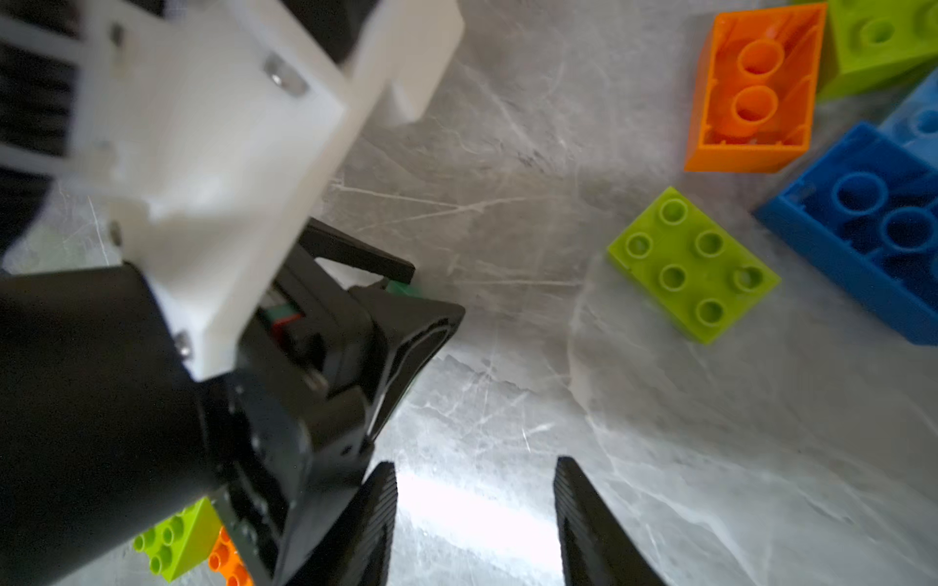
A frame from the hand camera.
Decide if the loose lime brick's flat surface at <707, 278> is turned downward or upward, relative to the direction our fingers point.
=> Up.
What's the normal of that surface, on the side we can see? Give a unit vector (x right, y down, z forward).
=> x=-0.35, y=-0.07, z=-0.93
